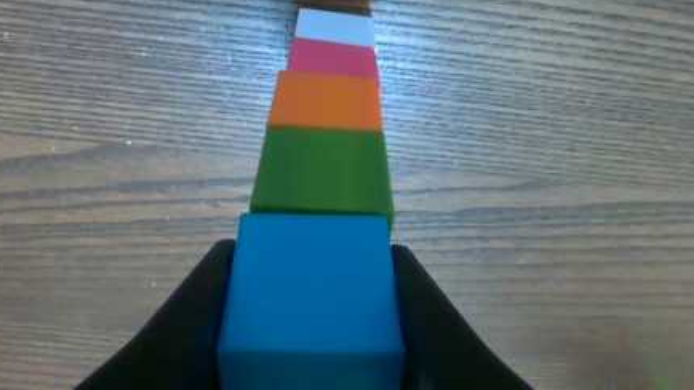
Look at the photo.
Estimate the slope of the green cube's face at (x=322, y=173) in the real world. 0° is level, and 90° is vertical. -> 87 degrees
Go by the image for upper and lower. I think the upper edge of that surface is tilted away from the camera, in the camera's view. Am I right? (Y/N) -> Y
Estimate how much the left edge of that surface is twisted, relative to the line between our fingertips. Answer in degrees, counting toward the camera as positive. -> 2
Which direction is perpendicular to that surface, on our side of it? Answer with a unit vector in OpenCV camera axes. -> x=0.09, y=-0.73, z=-0.67
